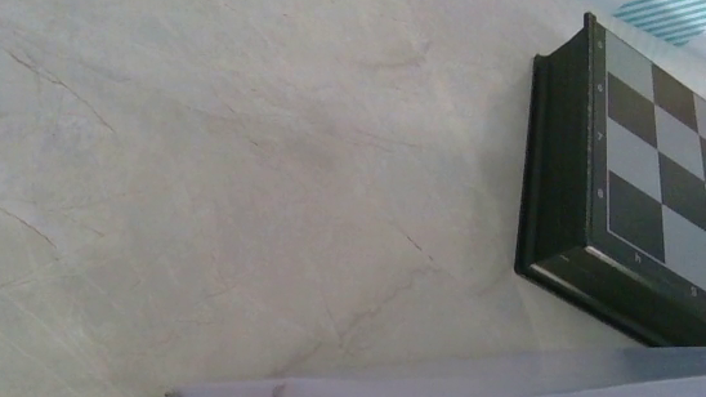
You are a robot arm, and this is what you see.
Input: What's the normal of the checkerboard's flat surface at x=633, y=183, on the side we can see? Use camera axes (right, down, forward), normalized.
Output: x=0.49, y=-0.43, z=-0.76
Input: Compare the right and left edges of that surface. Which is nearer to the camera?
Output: left
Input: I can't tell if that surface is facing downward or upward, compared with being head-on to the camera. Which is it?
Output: up
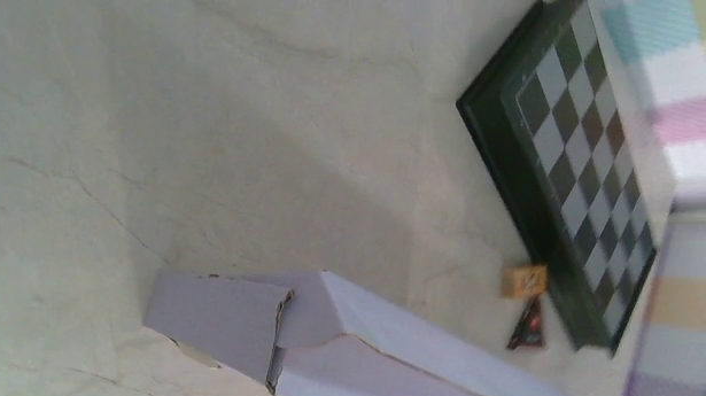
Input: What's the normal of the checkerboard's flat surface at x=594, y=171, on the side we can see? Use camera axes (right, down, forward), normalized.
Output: x=0.64, y=-0.06, z=-0.76
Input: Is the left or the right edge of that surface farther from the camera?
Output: right
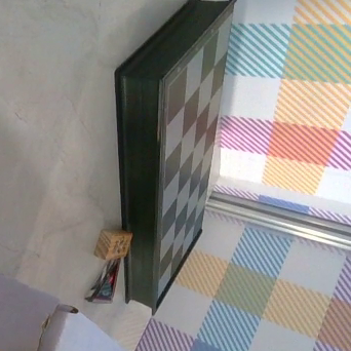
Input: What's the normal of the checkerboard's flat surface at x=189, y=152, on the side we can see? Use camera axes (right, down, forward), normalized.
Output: x=0.93, y=0.27, z=-0.27
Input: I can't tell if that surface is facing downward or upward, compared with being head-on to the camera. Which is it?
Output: down
